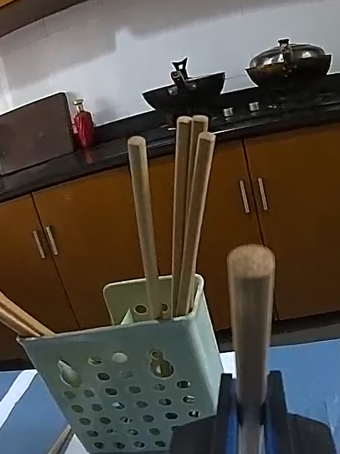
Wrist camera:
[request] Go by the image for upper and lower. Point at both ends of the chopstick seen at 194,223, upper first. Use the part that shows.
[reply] 207,130 and 183,316
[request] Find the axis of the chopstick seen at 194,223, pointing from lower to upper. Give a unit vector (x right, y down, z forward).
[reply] (0.06, -0.77, -0.63)
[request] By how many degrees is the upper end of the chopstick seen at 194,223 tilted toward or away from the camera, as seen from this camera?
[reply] 41° toward the camera.
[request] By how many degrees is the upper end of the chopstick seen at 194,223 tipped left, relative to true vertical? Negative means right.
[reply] -18
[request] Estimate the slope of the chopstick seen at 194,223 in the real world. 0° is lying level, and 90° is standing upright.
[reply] 61°.
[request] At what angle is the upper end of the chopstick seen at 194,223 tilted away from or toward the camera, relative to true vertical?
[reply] 25° toward the camera.
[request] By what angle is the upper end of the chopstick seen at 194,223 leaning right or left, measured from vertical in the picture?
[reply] 7° right.
